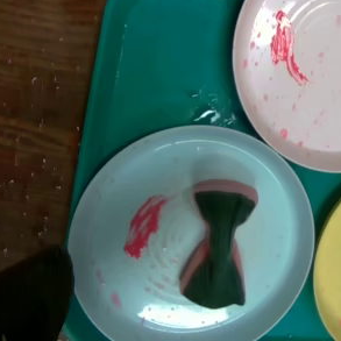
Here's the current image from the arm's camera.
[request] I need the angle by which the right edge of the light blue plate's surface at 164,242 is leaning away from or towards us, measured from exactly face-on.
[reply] 0°
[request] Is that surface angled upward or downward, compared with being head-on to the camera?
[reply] down
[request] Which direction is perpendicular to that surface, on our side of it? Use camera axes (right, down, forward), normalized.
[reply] (0.00, 0.19, -0.98)
